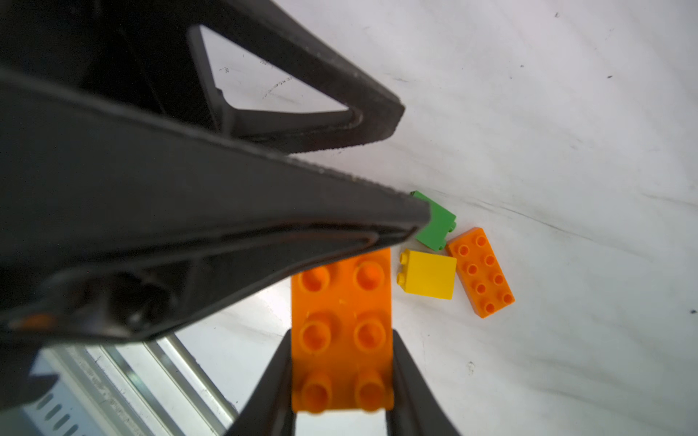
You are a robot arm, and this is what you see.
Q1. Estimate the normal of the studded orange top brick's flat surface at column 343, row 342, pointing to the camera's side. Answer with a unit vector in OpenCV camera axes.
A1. x=0.01, y=-0.09, z=-1.00

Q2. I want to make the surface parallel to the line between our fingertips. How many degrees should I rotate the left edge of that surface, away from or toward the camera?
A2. turn it 1 degree toward the camera

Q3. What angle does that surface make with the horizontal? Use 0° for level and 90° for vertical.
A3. 7 degrees

